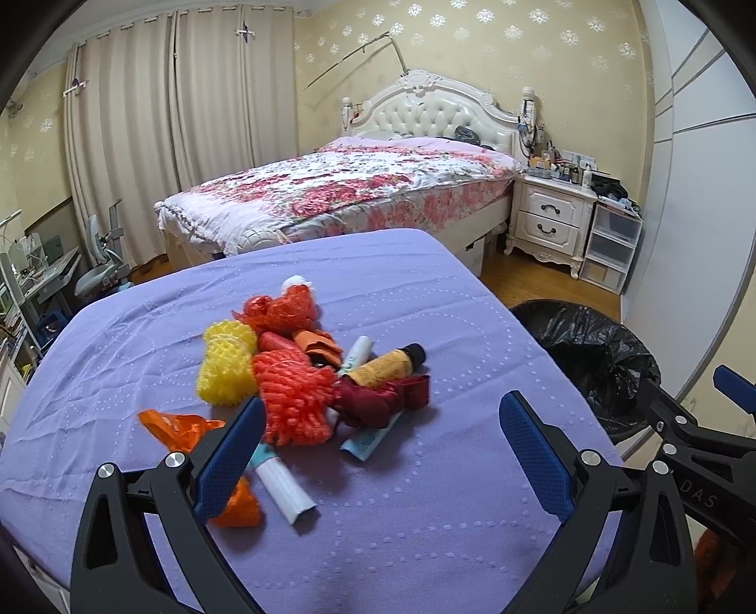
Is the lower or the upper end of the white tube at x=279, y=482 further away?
upper
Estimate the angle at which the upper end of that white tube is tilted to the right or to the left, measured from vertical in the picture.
34° left
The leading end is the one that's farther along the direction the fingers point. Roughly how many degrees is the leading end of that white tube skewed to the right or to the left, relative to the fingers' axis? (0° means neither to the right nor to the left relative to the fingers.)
42° left
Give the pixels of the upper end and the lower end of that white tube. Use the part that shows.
x=256, y=445 and x=304, y=517
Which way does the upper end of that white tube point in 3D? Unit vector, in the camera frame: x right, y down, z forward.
[-0.65, -0.37, 0.66]
